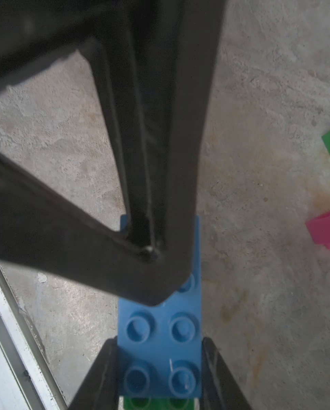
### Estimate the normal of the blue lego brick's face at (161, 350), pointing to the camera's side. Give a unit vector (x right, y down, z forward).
[-0.06, -0.26, -0.96]

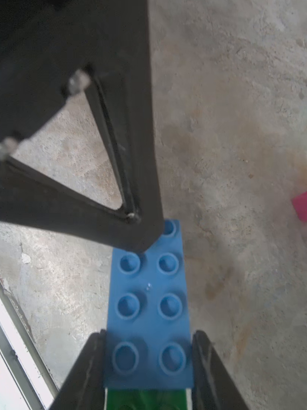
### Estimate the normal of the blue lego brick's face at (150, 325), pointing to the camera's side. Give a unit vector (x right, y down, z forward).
[0.03, -0.58, -0.81]

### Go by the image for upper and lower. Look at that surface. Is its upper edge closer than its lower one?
No.

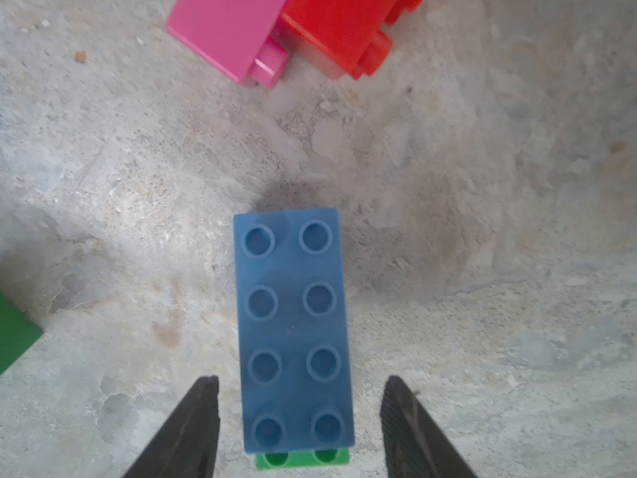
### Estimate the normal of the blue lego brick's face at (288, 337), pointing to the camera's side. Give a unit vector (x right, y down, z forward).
[-0.02, 0.04, -1.00]

